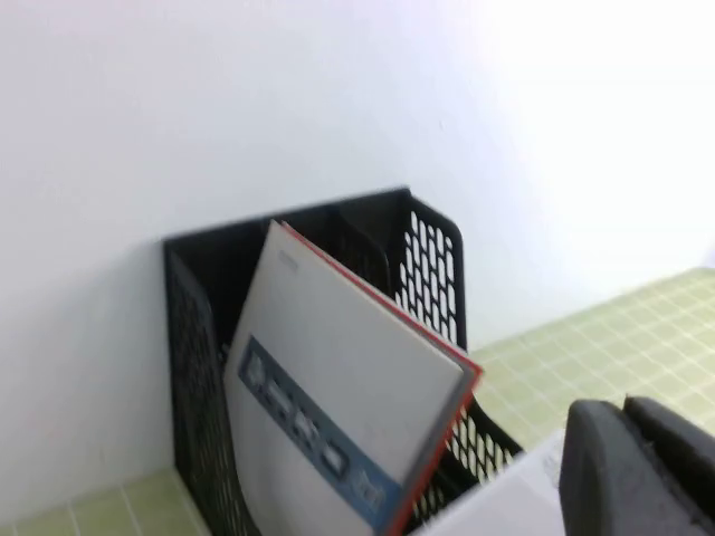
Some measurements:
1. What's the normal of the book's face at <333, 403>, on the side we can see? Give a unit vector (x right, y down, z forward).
[-0.72, 0.01, -0.69]
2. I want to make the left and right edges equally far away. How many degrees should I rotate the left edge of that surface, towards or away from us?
Turn it towards us by 49 deg
